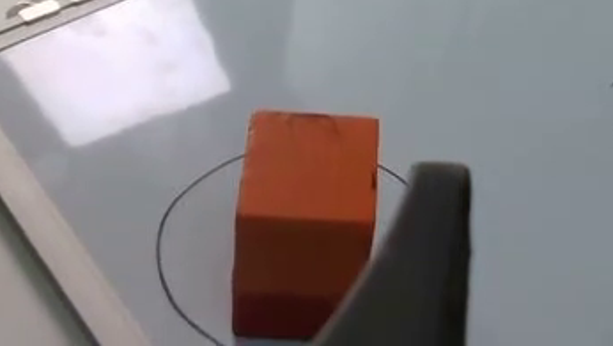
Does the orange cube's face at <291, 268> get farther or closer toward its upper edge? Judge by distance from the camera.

closer

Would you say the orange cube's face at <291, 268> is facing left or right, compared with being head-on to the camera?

left

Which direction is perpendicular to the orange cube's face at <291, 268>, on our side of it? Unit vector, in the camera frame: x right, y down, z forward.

x=-0.08, y=0.82, z=-0.56

